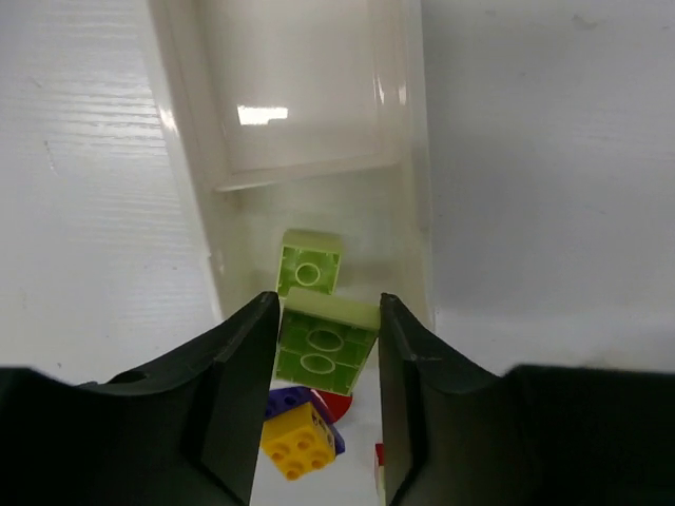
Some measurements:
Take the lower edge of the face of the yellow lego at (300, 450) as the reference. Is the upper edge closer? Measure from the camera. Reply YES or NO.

YES

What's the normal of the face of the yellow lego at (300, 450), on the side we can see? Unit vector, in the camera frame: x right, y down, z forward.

x=0.10, y=0.27, z=-0.96

